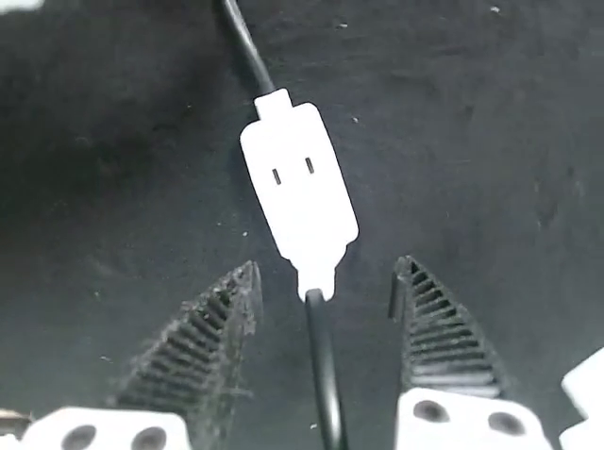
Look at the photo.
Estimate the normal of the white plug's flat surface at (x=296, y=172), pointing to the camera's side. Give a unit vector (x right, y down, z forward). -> x=0.14, y=-0.04, z=-0.99
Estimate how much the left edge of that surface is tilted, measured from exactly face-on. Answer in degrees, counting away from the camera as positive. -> -8
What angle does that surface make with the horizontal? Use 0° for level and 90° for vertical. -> 20°.
